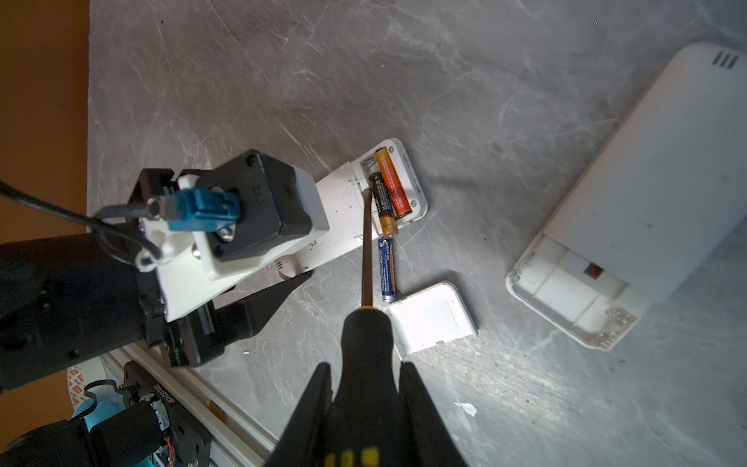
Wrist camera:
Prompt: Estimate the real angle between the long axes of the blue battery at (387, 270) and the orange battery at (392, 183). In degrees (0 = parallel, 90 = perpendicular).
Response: 18 degrees

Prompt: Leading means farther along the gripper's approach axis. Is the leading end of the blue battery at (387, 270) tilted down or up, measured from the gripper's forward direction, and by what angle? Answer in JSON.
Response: {"direction": "up", "degrees": 60}

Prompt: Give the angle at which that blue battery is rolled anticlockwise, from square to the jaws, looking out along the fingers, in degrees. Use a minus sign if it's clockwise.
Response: 4

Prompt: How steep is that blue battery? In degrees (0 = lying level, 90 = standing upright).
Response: 4 degrees

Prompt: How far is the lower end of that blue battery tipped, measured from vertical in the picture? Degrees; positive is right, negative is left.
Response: 4

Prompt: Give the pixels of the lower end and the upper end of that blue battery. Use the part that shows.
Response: (389, 302) and (385, 239)

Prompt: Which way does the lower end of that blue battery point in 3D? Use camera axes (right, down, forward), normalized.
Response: x=0.06, y=1.00, z=-0.02

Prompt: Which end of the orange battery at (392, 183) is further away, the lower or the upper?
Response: the upper end

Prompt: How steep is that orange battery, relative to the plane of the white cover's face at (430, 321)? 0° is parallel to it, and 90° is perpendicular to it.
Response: 4 degrees

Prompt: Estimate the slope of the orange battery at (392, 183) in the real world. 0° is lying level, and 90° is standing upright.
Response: 0 degrees

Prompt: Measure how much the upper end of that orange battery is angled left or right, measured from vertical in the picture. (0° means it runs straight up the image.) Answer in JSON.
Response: {"direction": "left", "degrees": 21}

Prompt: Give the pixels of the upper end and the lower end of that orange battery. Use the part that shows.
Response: (380, 149) and (405, 215)

